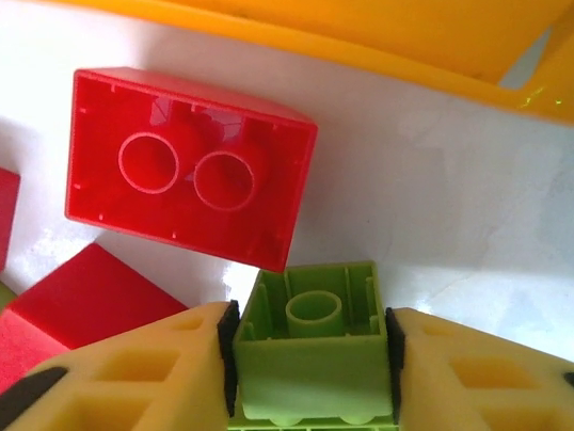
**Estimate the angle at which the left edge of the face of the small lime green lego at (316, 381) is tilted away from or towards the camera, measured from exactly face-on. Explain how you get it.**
Normal (right, down, forward): [-0.16, 0.28, -0.95]
Result: 7 degrees away from the camera

